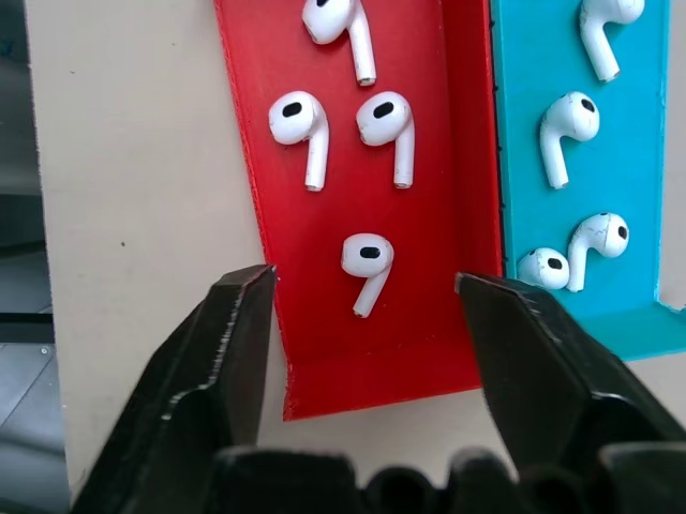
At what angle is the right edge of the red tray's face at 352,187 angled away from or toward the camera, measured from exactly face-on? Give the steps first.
Normal (right, down, forward): (0.05, 0.23, -0.97)
Result: Away from the camera by 4 degrees.

